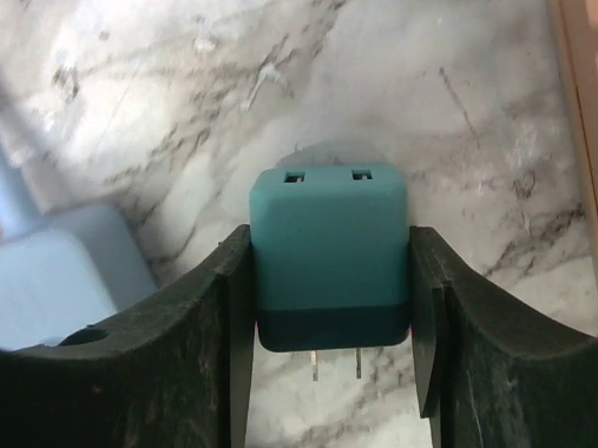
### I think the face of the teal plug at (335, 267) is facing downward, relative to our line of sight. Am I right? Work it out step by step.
Normal (right, down, forward): x=-0.02, y=0.20, z=-0.98
Result: Yes

